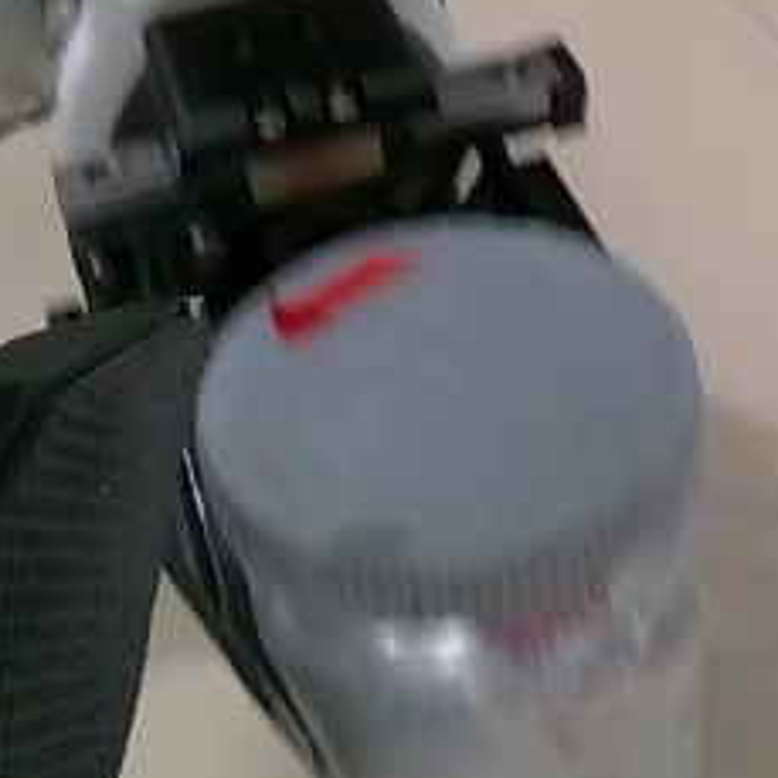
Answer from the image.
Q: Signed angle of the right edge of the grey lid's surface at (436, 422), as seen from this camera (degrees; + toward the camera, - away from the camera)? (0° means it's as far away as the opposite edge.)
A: 5
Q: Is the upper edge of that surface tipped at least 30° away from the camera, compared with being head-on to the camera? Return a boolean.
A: true
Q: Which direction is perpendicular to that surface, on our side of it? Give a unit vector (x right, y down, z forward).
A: [-0.09, -0.67, -0.74]
